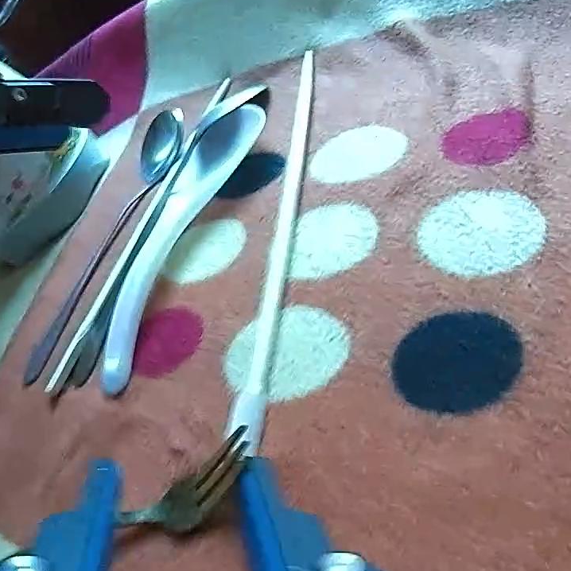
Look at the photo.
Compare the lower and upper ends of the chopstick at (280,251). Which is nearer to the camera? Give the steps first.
Ends: lower (240,453); upper (310,50)
Axis, upper to lower (right, down, forward): [-0.15, 0.83, -0.54]
Result: lower
